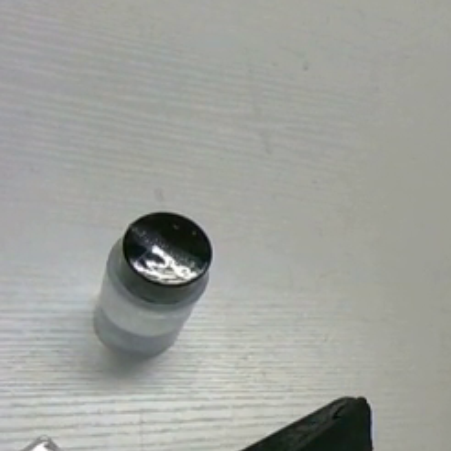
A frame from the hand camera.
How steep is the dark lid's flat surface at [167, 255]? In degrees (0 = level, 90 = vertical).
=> 3°
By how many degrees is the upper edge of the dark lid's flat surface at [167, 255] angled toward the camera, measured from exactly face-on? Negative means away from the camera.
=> -22
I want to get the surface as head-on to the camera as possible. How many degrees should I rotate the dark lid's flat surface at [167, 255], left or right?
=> turn it 13° left
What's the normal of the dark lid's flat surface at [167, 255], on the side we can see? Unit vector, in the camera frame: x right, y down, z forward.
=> [0.27, -0.40, -0.88]
